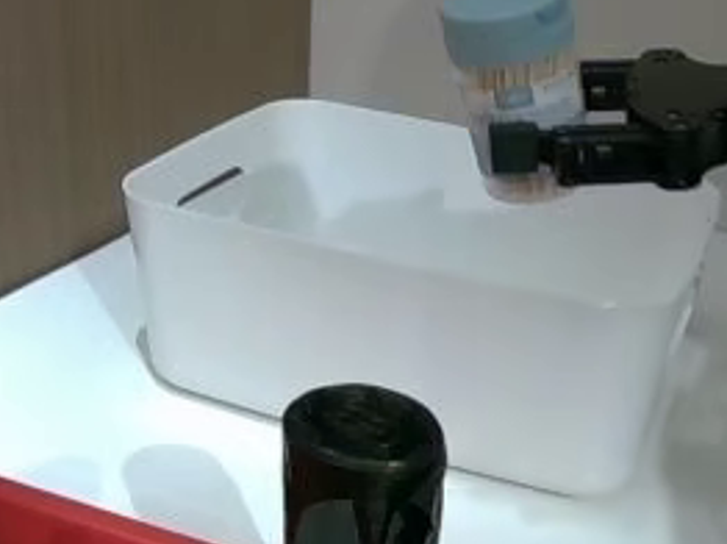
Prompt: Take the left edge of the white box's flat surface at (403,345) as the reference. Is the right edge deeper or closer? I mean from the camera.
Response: Closer

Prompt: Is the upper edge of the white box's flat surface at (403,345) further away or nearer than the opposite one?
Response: Nearer

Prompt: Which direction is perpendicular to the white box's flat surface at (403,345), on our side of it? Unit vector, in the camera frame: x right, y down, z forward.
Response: (-0.42, 0.48, -0.77)

